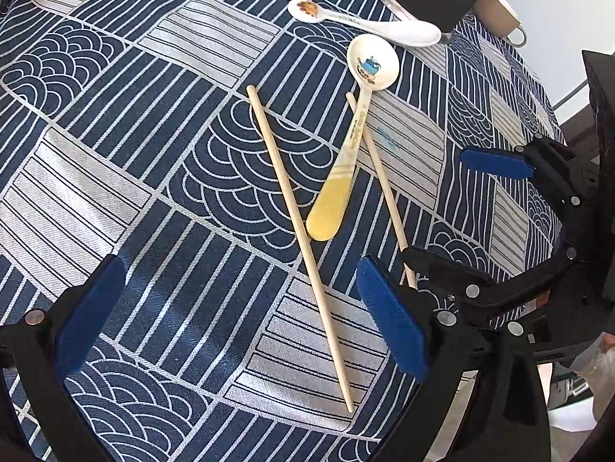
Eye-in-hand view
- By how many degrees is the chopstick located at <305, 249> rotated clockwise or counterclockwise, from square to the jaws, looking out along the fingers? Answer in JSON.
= {"direction": "CCW", "degrees": 19}
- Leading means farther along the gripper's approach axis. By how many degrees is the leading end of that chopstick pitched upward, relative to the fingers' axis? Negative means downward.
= 57
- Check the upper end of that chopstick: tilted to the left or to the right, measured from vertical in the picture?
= Left.
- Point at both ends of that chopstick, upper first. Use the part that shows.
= <249, 85> and <350, 413>
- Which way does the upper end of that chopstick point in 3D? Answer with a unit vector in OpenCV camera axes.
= (-0.31, -0.95, 0.04)
